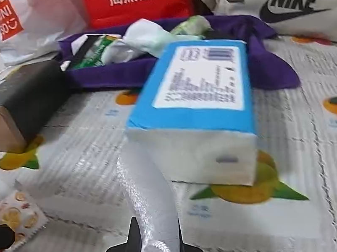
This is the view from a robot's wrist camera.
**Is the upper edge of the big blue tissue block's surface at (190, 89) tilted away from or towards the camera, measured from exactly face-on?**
Away from the camera.

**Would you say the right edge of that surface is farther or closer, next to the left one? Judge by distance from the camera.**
Closer.

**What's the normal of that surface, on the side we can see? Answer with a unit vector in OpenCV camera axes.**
[-0.15, -0.76, -0.63]

